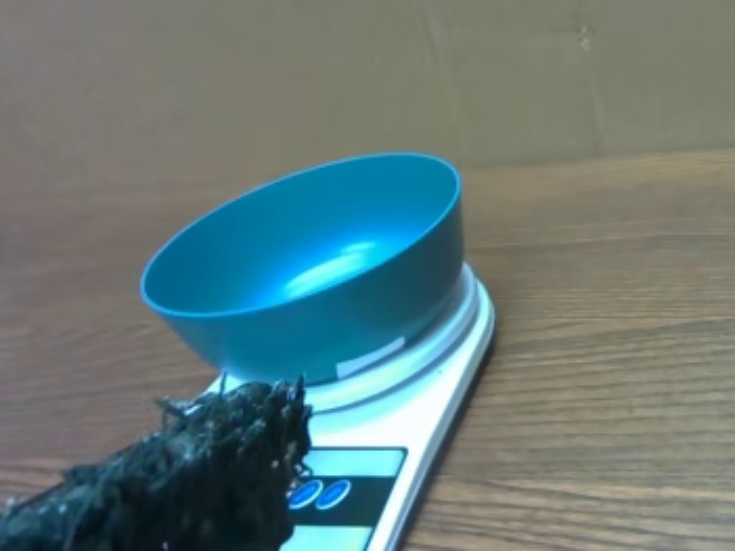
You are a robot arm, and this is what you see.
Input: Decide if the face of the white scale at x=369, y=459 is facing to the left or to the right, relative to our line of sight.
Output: To the left.
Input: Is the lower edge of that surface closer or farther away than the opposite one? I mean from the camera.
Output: Closer.
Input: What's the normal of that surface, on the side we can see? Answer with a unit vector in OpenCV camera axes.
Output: (-0.34, -0.77, -0.54)
